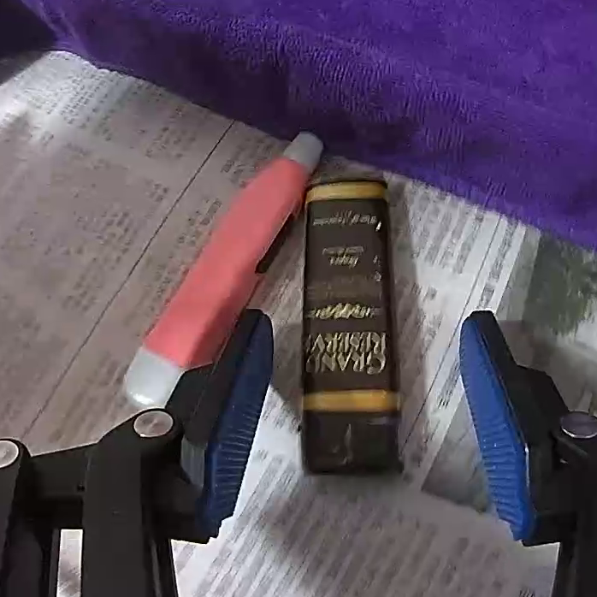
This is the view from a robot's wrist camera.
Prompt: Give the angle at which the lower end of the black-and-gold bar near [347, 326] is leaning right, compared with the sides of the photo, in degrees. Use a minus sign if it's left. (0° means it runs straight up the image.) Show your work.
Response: Ends: lower [351, 475]; upper [344, 176]
Result: 1

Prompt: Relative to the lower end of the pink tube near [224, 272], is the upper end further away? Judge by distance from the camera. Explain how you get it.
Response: Ends: upper [315, 137]; lower [138, 409]
Axis, lower to upper (right, down, forward): (0.50, -0.84, 0.22)
Result: yes

